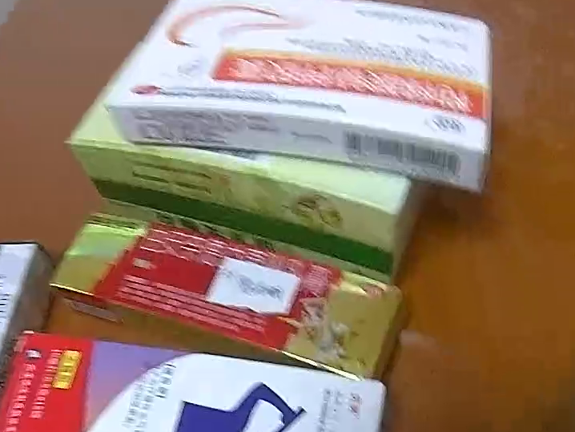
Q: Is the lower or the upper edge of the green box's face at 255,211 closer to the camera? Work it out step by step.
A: Normal (right, down, forward): x=-0.38, y=0.72, z=-0.58
Result: Upper.
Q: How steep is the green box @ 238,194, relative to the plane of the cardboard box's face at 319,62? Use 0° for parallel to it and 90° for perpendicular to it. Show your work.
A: Ends: left 64,162; right 409,241
Axis, right to left (right, down, forward): x=-0.93, y=-0.24, z=0.29
Other normal: x=-0.08, y=-0.61, z=-0.79
Result: 0 deg.
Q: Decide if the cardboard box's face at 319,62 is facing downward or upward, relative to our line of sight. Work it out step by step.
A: Normal (right, down, forward): x=-0.08, y=-0.61, z=-0.79
Result: Up.
